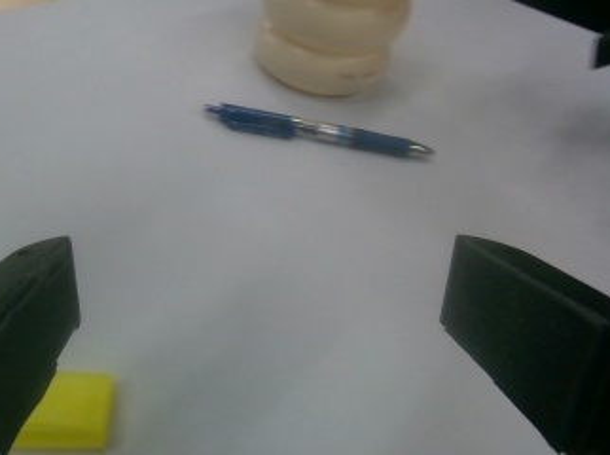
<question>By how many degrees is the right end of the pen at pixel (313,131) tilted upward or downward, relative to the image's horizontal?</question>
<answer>Downward by 10°</answer>
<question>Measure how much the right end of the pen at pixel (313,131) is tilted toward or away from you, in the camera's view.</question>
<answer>Away from me by 10°</answer>
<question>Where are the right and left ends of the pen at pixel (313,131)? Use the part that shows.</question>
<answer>(433,152) and (204,112)</answer>
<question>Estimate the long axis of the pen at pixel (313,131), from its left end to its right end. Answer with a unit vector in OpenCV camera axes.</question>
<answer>(0.97, 0.17, 0.19)</answer>
